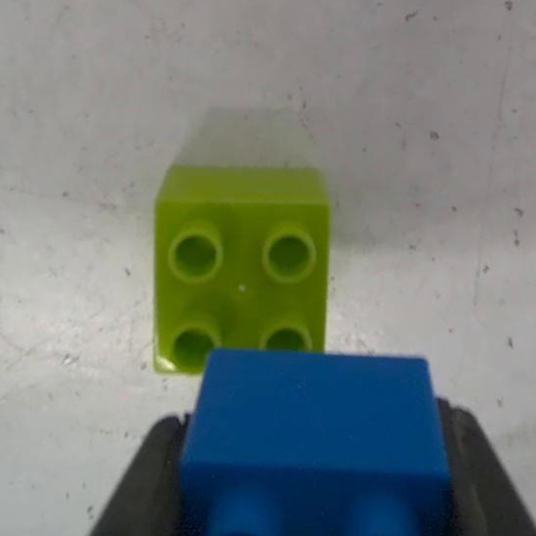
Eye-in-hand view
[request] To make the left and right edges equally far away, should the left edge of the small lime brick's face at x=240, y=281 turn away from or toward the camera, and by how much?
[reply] turn it toward the camera by 2°
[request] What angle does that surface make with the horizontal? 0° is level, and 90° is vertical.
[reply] 5°
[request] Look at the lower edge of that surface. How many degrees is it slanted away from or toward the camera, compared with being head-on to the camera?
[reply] away from the camera by 20°
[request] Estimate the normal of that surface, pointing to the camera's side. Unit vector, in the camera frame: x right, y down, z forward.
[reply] (0.01, 0.33, -0.94)
